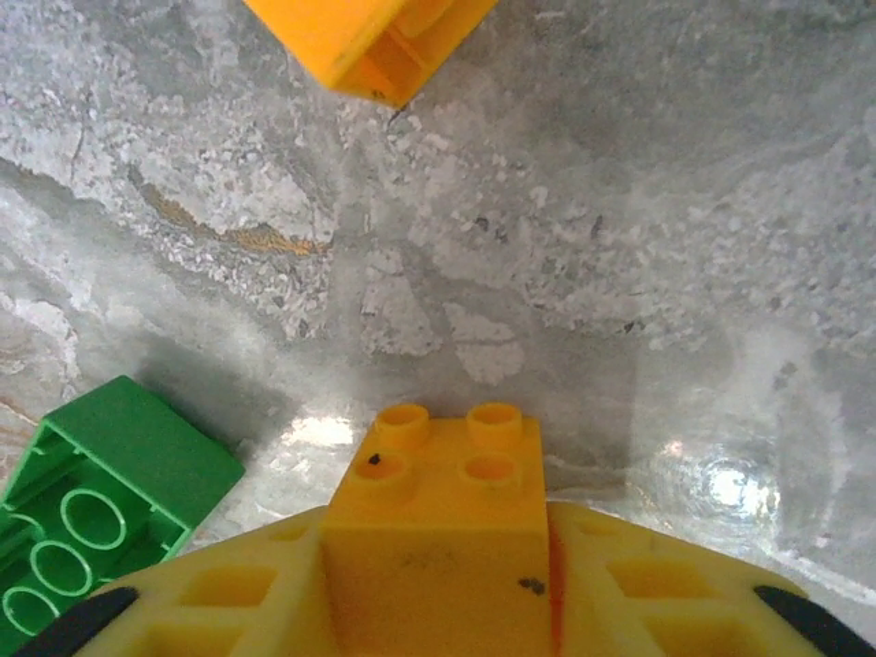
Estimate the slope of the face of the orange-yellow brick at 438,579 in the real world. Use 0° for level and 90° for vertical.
4°
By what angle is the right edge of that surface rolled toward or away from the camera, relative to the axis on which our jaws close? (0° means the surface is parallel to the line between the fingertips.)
toward by 6°
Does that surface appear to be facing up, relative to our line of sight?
no
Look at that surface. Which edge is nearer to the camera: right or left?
right
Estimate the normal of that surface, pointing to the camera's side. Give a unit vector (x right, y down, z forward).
[-0.11, 0.29, -0.95]
